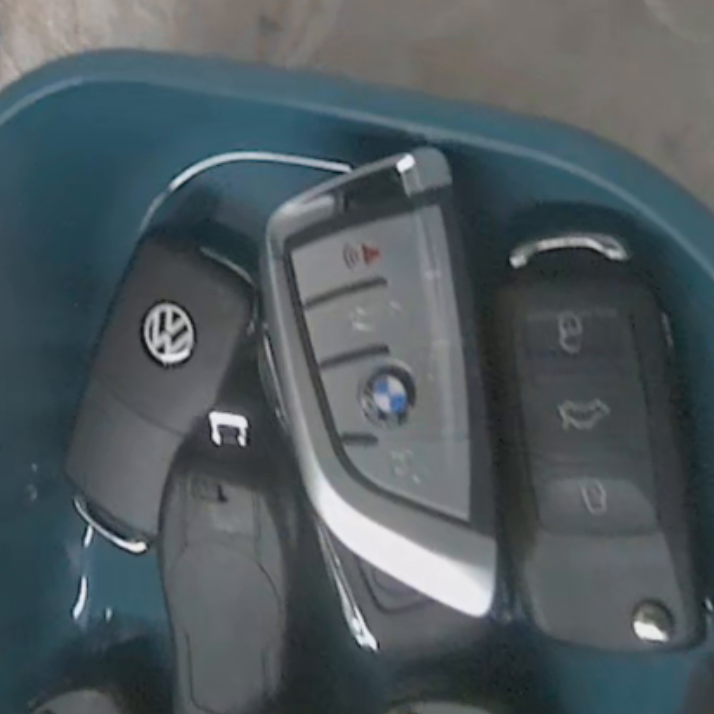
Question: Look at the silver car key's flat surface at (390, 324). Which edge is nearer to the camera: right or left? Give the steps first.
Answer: Normal (right, down, forward): [-0.18, -0.06, -0.98]
Result: Right

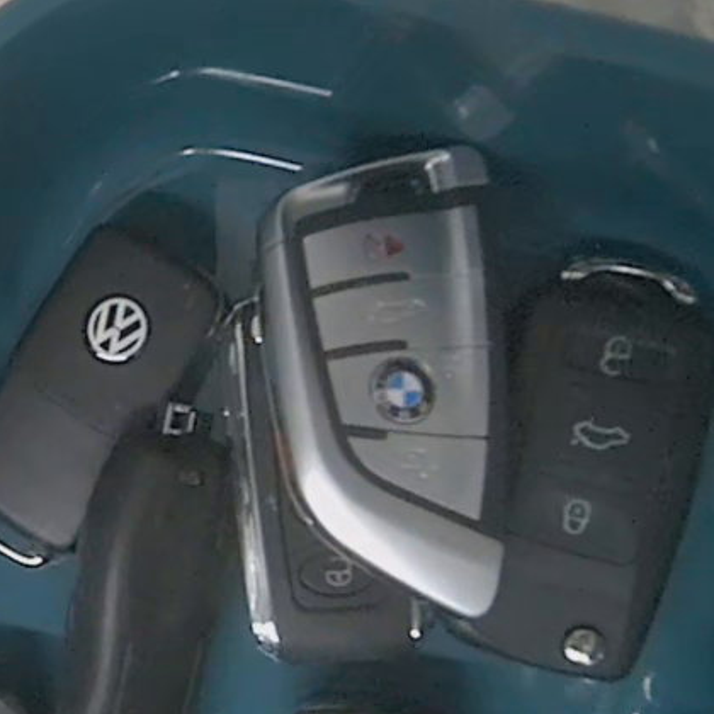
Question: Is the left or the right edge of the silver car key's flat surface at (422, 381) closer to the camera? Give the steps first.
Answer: Normal (right, down, forward): [0.20, -0.25, -0.95]
Result: Left

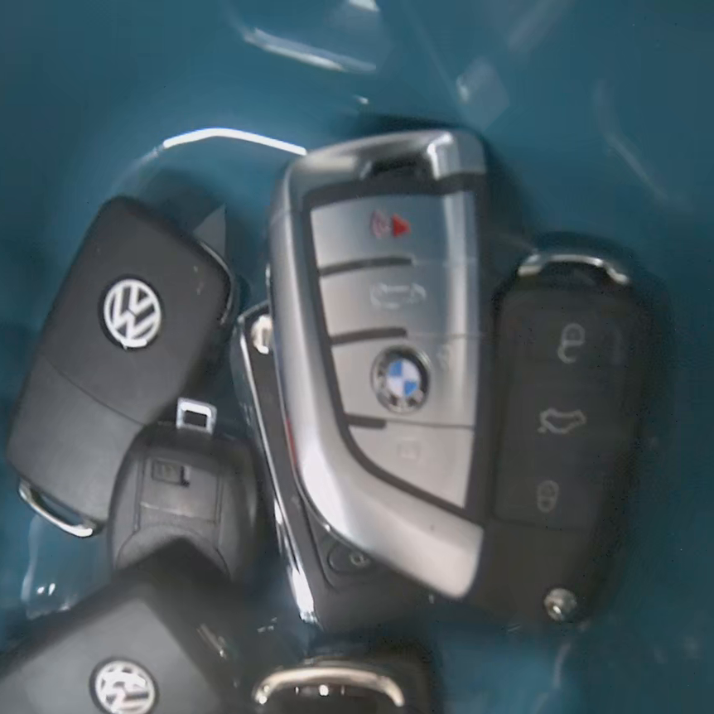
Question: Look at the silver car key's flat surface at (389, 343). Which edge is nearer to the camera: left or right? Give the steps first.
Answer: Normal (right, down, forward): [0.12, -0.26, -0.96]
Result: Left

